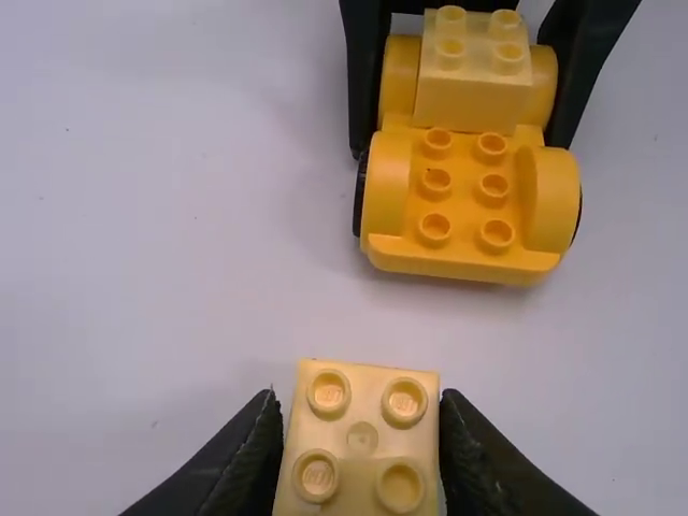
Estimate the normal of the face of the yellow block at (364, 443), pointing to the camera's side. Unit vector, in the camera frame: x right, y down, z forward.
(-0.01, -0.54, -0.84)
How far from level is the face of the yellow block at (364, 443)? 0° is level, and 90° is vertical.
2 degrees
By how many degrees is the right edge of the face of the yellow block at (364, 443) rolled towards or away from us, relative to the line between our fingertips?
Away by 1 degree
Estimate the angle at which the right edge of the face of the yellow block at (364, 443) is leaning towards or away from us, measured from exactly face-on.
Away by 2 degrees
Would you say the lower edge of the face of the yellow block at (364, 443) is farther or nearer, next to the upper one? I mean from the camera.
Nearer
